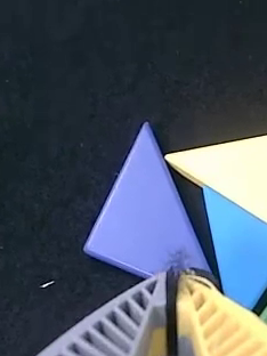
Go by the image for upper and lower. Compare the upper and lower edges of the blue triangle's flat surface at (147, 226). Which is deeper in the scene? the upper edge
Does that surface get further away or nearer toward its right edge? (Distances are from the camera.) nearer
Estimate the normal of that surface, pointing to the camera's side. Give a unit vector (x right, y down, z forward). x=-0.20, y=-0.38, z=-0.90
